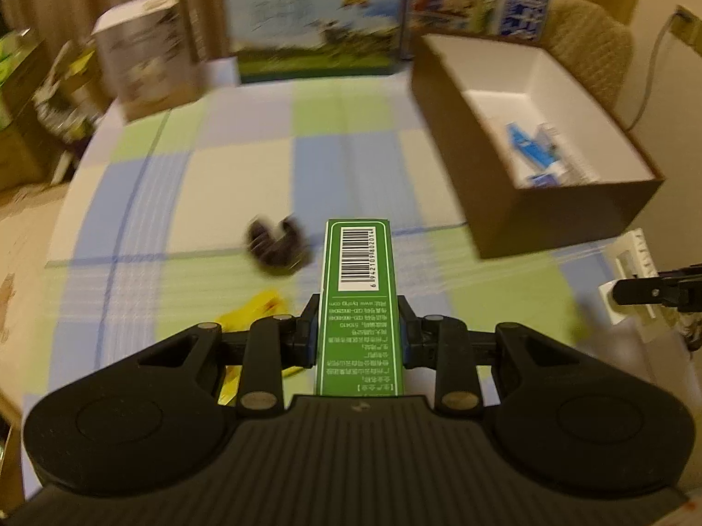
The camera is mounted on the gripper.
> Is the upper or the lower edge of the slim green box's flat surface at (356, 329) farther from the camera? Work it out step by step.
Normal (right, down, forward): x=-0.04, y=-0.65, z=-0.76
Result: The upper edge
